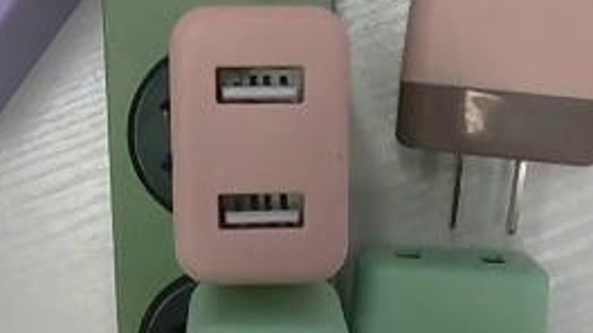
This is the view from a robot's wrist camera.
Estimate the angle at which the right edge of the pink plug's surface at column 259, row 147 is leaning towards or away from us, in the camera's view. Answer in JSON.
{"direction": "away", "degrees": 2}
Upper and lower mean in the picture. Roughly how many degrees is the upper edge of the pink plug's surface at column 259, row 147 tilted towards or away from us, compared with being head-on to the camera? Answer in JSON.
{"direction": "towards", "degrees": 1}
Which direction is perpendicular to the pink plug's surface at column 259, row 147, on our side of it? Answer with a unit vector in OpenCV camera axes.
[0.07, 0.04, -1.00]
